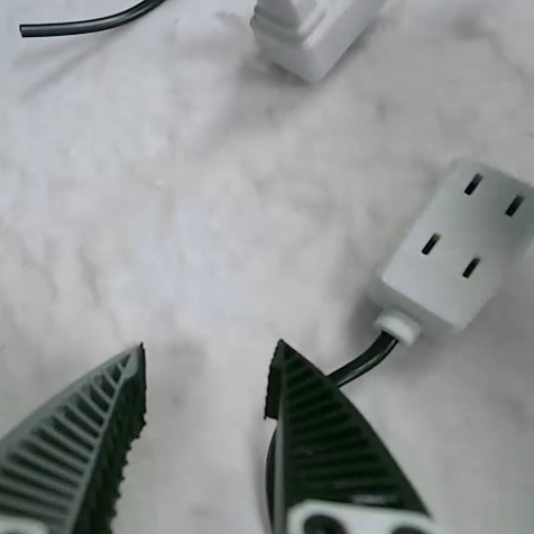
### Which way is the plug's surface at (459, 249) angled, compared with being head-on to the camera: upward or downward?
Upward

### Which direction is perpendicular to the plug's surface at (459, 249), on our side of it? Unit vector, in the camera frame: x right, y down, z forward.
x=-0.06, y=-0.27, z=-0.96

